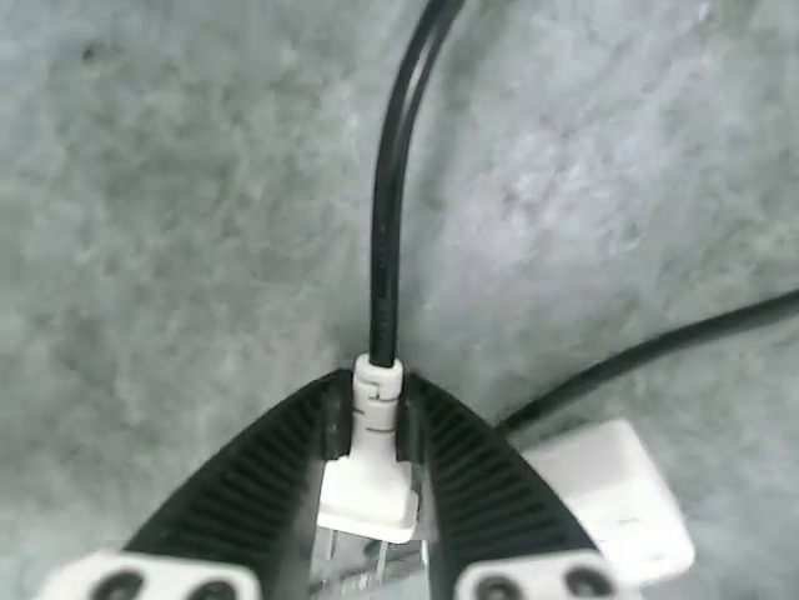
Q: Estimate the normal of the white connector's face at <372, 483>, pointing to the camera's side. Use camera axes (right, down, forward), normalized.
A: x=-0.02, y=0.35, z=-0.94
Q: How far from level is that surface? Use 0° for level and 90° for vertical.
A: 8 deg
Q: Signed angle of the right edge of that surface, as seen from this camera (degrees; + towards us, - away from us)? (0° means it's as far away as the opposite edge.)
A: 5
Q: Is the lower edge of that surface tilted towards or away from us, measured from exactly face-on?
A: away from us
